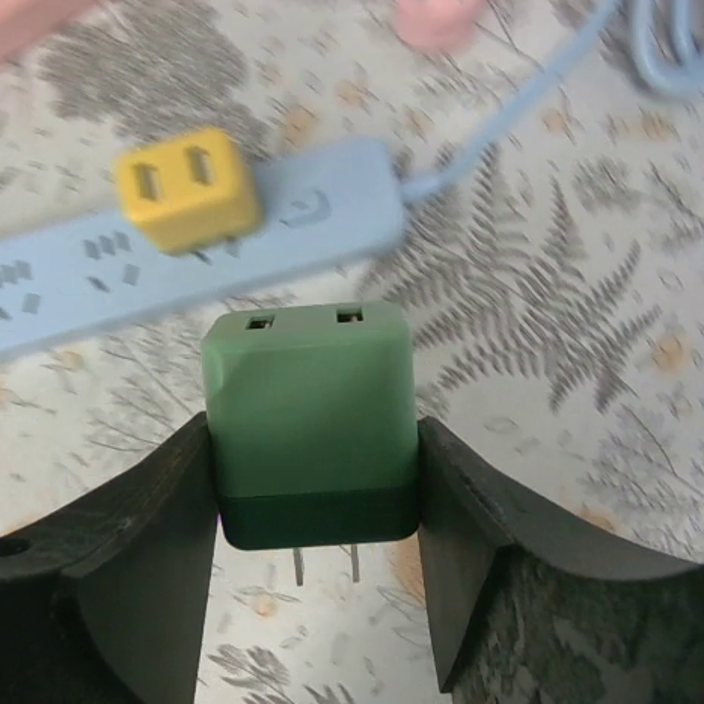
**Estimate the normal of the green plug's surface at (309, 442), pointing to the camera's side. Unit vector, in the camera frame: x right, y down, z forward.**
x=0.03, y=0.30, z=-0.95

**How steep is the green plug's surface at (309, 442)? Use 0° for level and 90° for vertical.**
23°

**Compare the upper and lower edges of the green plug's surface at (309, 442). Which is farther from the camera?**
lower

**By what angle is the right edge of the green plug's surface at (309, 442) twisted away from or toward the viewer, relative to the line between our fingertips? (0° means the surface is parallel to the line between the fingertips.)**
0°

